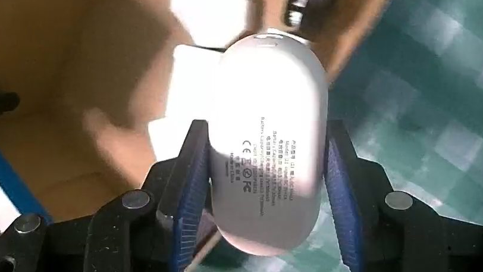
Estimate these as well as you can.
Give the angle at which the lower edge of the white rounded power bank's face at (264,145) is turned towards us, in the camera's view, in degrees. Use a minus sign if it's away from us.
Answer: -22
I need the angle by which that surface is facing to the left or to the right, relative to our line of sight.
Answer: Left by 6°.
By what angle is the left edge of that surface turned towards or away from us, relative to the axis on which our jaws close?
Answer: Away by 5°.
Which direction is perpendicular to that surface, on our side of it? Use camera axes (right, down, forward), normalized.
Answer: [-0.15, 0.35, -0.92]
